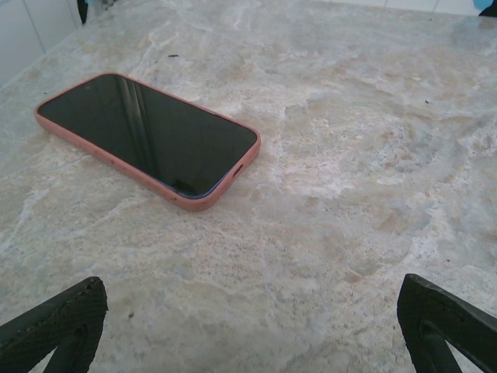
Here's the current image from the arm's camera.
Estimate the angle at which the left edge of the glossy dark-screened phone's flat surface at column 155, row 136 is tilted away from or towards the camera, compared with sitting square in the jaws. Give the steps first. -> Normal (right, down, forward): [0.05, -0.67, -0.74]
Line between the fingertips: [1.00, -0.01, -0.01]
Result: 4° towards
